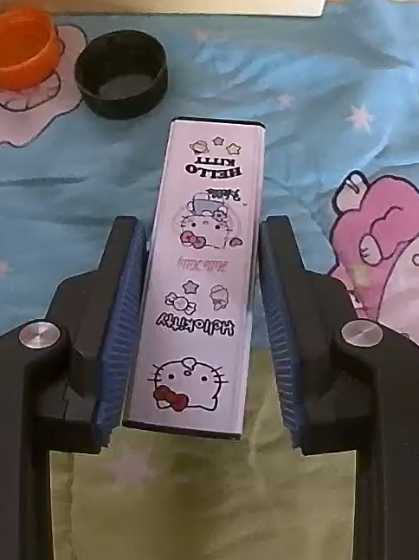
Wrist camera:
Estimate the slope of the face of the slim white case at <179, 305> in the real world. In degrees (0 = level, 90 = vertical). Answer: 3 degrees
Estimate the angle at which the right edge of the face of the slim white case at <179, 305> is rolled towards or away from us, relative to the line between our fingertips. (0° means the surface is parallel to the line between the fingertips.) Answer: towards us by 1 degree
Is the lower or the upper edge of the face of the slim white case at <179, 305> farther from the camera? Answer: the upper edge
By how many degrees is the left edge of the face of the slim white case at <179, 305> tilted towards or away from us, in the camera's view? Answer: away from us by 3 degrees
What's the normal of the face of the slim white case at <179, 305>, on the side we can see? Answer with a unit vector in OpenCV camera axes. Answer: x=0.00, y=-0.28, z=-0.96
